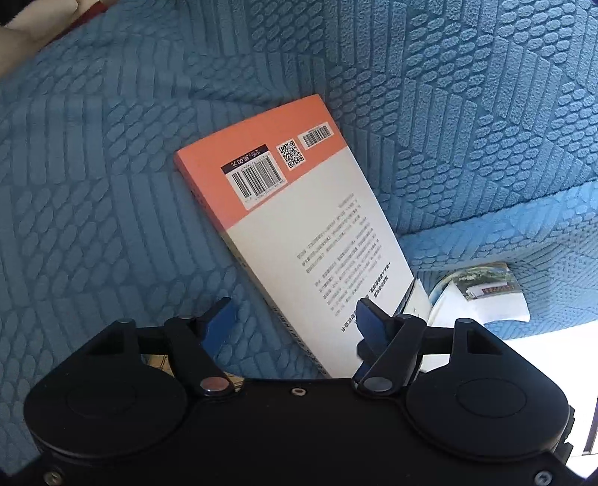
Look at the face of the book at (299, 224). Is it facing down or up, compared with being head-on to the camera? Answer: Up
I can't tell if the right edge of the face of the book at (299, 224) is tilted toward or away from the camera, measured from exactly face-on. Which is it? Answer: Away
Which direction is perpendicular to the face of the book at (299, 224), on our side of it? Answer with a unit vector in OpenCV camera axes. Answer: (0.60, -0.10, -0.79)
